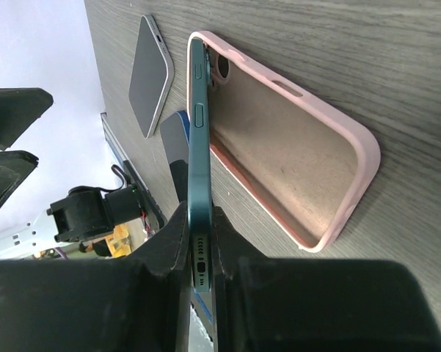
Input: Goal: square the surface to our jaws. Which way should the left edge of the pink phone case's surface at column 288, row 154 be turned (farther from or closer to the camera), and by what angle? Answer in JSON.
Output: {"turn": "closer", "degrees": 60}
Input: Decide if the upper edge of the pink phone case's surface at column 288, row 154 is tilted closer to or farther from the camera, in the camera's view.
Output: Closer
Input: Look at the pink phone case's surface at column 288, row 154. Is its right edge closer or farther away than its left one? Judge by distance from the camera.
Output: Closer
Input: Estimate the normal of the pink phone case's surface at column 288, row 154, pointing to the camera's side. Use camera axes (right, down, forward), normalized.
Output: [-0.85, 0.29, -0.44]
